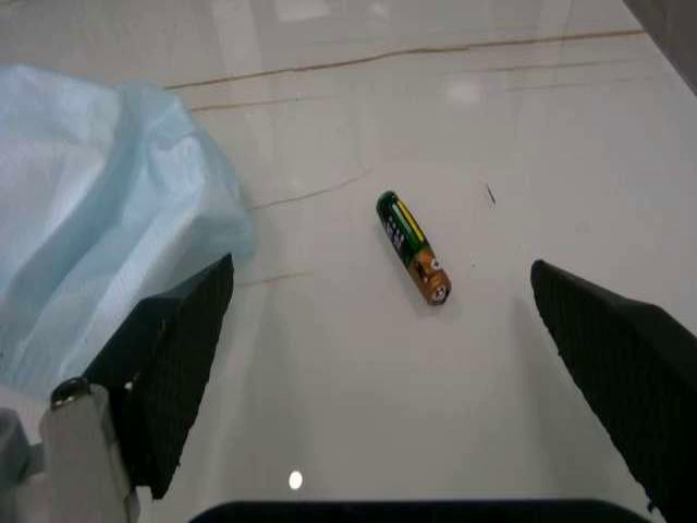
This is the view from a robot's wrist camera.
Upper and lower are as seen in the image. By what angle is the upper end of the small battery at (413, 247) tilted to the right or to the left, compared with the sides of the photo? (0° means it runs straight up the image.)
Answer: 28° left
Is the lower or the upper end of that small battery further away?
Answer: upper
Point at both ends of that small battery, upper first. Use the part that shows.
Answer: (384, 193) and (442, 303)
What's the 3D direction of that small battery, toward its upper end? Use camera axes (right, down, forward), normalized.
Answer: [-0.37, -0.70, 0.61]
